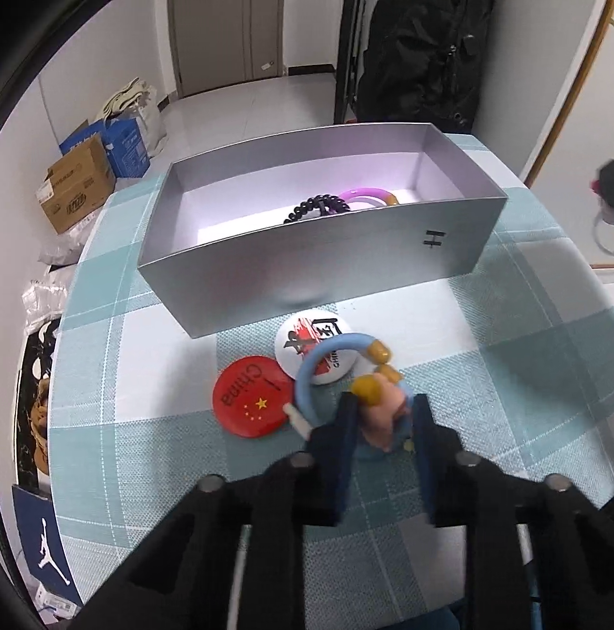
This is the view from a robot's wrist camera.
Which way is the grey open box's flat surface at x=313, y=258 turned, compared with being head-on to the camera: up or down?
down
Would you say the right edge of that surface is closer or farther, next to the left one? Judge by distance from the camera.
farther
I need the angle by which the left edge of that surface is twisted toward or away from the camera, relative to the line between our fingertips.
toward by 19 degrees
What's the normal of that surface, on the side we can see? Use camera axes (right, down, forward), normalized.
x=0.21, y=0.82, z=-0.54
